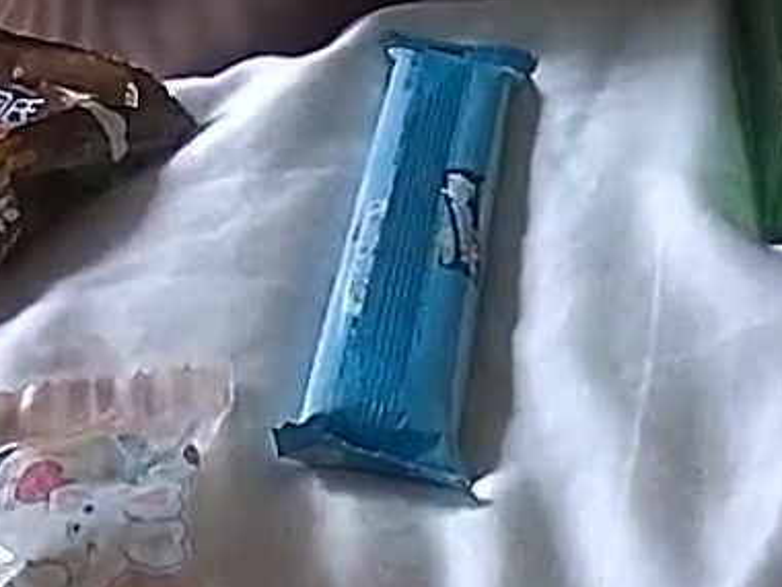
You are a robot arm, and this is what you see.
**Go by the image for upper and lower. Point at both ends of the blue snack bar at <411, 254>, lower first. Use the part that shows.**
<370, 476> and <456, 35>

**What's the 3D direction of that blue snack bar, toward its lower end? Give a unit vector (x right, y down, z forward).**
x=-0.13, y=0.70, z=-0.70

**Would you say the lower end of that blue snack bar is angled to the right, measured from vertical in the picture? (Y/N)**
N

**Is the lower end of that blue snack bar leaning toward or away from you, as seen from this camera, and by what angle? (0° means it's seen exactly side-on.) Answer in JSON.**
{"direction": "toward", "degrees": 49}

